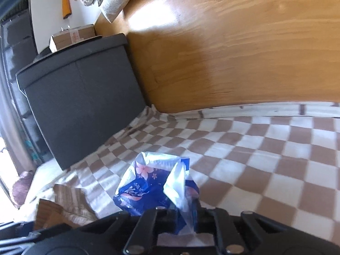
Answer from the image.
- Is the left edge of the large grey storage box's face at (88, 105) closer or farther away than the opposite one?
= Closer
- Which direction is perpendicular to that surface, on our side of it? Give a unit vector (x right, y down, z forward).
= [0.60, 0.01, -0.80]
